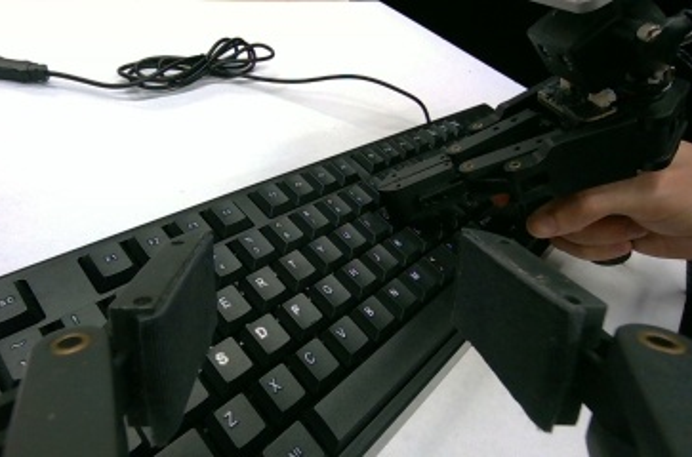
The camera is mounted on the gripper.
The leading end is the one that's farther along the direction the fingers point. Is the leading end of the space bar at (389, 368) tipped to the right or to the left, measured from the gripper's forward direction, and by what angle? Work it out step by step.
Ends: upper (457, 299); lower (319, 440)
Axis, lower to upper (right, down, forward): (0.62, -0.35, 0.70)
Fingers: (-0.10, -0.30, 0.95)
Result: 44° right
